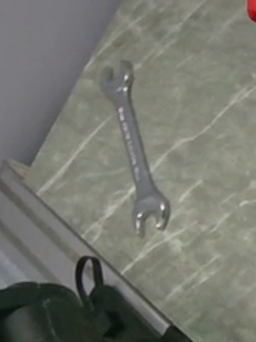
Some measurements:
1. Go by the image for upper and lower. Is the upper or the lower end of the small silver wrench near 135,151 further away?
The upper end.
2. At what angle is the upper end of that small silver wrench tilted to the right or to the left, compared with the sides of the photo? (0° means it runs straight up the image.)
To the left by 16°.
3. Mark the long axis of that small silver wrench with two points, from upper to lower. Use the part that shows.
110,63 and 158,233
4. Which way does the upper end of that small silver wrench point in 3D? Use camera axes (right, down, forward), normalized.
(-0.18, -0.77, 0.61)
